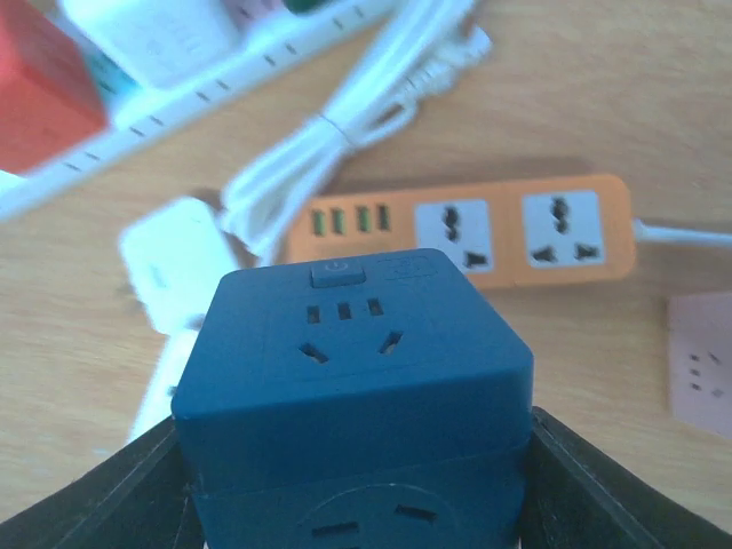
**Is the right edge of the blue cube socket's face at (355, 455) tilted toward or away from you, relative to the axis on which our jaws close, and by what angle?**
8 deg away

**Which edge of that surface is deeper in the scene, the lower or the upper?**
Lower

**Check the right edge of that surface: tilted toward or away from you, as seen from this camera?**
Away

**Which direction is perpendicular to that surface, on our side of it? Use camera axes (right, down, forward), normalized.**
x=0.13, y=0.32, z=-0.94

